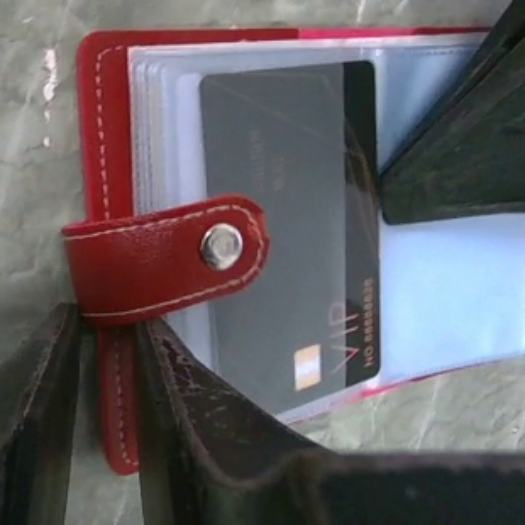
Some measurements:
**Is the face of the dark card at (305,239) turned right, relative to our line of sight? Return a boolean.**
True

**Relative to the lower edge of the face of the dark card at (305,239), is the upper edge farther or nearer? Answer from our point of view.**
Nearer.

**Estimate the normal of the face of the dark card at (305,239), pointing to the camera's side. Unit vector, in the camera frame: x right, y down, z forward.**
[0.63, 0.17, -0.76]

